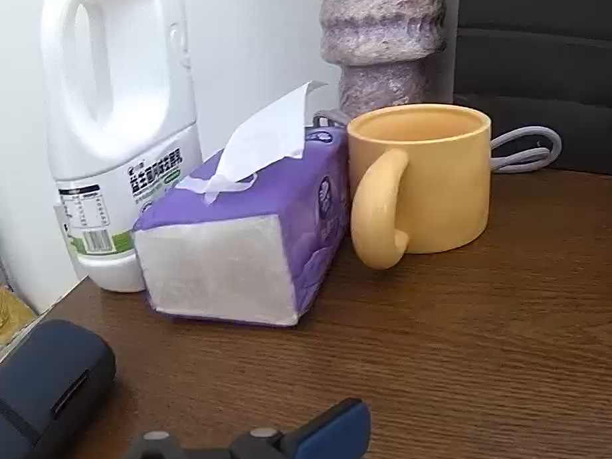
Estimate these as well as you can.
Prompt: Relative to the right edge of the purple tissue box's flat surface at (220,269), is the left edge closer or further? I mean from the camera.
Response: further

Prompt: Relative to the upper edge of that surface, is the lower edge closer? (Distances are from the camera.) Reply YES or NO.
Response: NO

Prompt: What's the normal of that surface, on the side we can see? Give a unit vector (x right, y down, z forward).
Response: x=-0.31, y=0.47, z=-0.82

